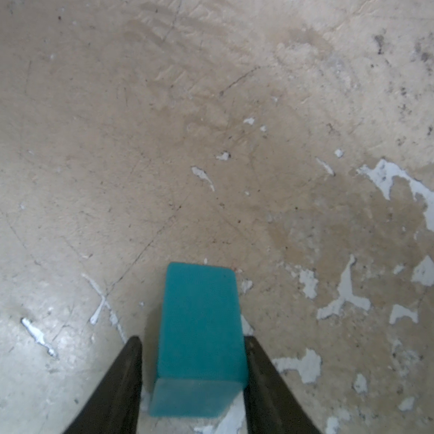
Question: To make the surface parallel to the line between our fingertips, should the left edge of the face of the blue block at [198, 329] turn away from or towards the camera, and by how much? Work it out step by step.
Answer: Normal (right, down, forward): (0.23, -0.64, -0.73)
Line between the fingertips: (0.99, -0.01, 0.11)
Result: Turn it 9° away from the camera

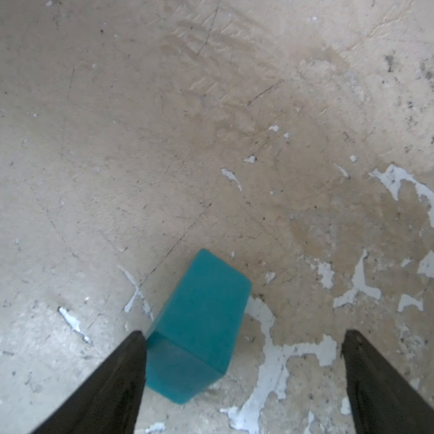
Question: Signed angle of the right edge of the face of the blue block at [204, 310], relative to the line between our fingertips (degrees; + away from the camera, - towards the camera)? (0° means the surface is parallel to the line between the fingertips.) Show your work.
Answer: Normal (right, down, forward): (0.40, -0.54, -0.74)
Line between the fingertips: (1.00, 0.00, -0.09)
Result: 28

